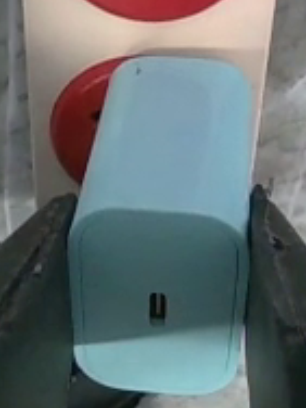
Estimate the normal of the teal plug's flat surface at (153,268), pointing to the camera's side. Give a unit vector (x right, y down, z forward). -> x=-0.13, y=0.56, z=-0.82
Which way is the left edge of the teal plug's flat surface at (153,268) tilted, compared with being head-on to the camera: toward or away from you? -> Away from me.
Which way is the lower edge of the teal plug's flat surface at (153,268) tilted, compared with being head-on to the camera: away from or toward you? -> Away from me.
